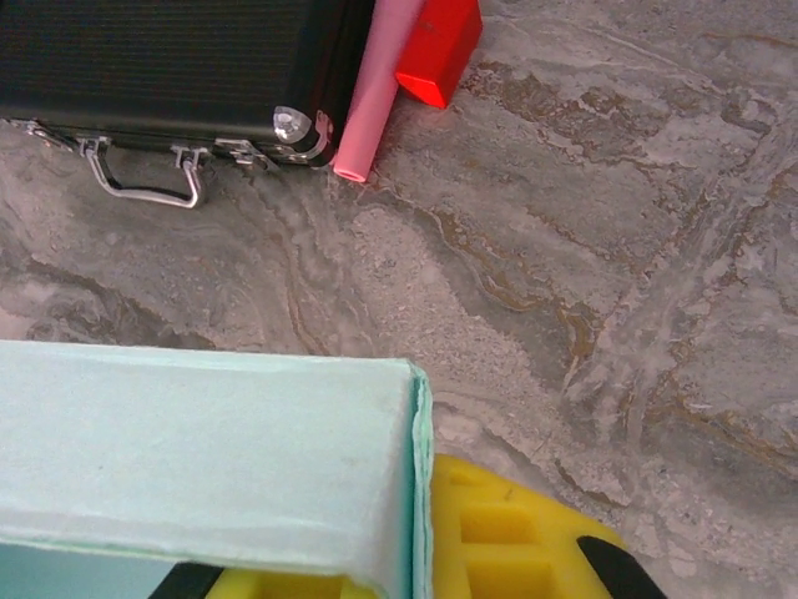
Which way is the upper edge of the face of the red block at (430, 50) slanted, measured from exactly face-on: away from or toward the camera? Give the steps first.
Normal (right, down, forward): x=-0.30, y=-0.15, z=-0.94
Result: Away from the camera

